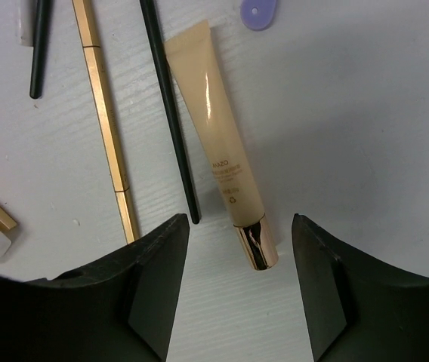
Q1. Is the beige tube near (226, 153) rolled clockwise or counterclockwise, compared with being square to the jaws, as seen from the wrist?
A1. Counterclockwise.

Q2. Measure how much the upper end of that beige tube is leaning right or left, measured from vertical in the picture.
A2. Left by 20°.

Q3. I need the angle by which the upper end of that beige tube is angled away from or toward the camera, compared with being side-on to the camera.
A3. Toward by 8°.

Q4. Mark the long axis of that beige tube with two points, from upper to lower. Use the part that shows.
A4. (180, 29) and (268, 267)

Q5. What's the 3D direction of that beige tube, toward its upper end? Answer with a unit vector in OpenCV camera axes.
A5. x=-0.35, y=-0.92, z=-0.20

